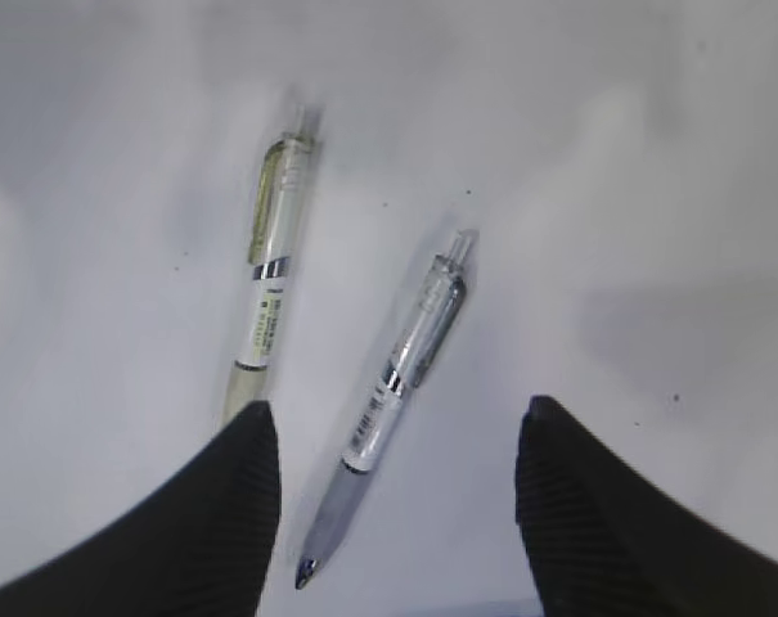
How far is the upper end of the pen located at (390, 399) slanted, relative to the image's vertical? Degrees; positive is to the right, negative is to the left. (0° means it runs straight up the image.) 26
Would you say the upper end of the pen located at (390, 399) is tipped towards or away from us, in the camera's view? towards
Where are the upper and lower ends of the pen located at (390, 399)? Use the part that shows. (472, 230) and (299, 589)
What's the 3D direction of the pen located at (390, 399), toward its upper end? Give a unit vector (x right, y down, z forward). (0.42, -0.89, -0.21)
